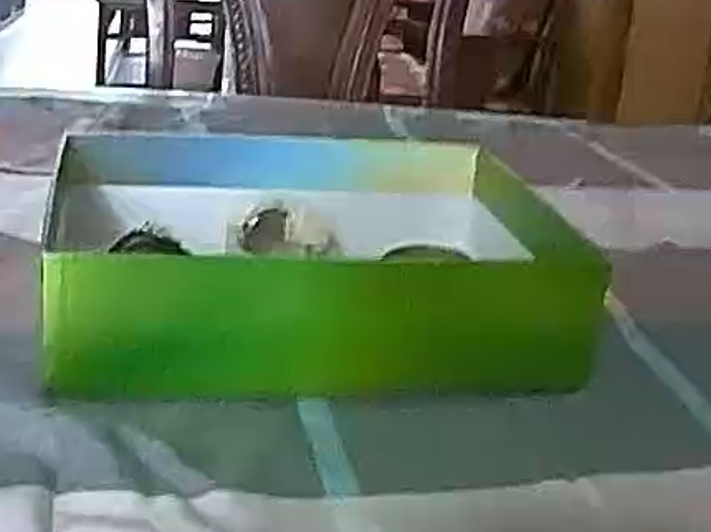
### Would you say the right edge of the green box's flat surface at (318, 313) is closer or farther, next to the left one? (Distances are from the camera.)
Farther.

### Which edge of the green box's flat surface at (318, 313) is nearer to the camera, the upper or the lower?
Upper.

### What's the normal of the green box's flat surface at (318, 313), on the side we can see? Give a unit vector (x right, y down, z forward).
(0.22, 0.41, -0.88)

